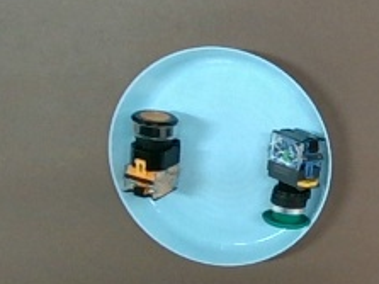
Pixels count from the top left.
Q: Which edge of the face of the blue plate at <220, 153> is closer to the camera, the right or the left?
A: The right edge
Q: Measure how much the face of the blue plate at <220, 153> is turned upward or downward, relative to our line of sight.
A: 10 degrees downward
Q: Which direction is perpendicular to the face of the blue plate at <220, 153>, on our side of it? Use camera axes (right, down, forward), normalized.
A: [-0.38, 0.15, -0.91]
